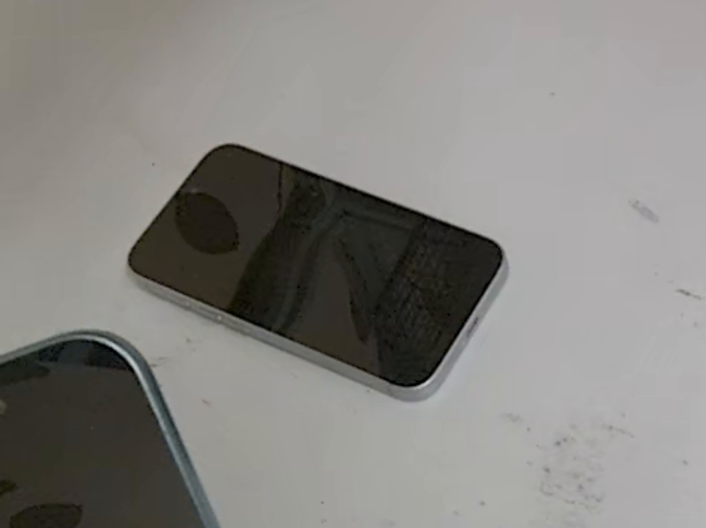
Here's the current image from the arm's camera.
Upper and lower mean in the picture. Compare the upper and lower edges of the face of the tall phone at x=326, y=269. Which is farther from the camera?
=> Upper.
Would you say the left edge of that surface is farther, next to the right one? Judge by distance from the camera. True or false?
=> True.
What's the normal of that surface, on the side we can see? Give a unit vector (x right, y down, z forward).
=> [-0.31, -0.62, -0.72]
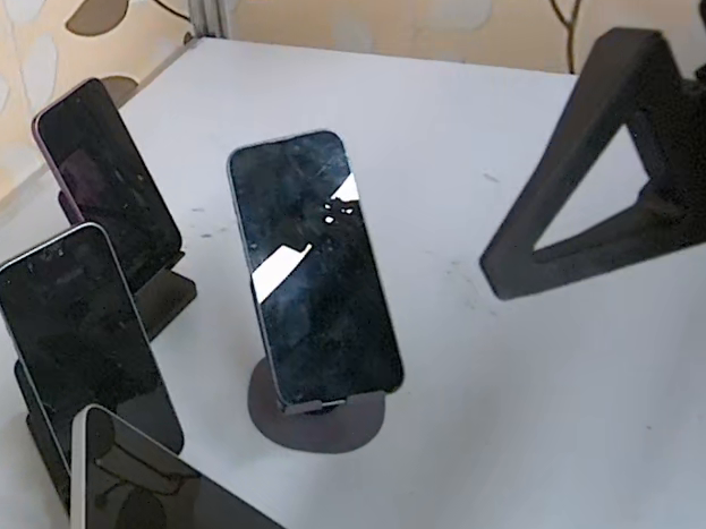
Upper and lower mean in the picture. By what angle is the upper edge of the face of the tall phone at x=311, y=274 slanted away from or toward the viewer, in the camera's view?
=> 5 degrees away.
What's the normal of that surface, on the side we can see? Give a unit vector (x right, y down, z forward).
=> [0.20, -0.09, -0.98]
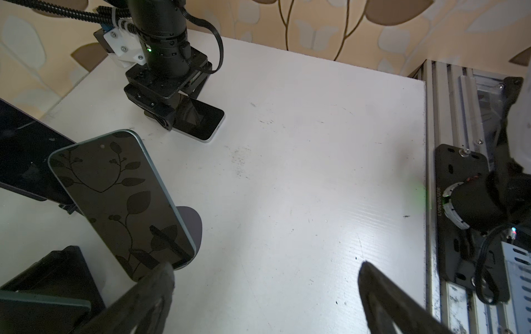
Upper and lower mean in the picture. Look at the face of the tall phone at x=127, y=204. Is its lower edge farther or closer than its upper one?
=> Farther.
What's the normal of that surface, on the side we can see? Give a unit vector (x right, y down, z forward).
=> [0.27, 0.29, -0.92]
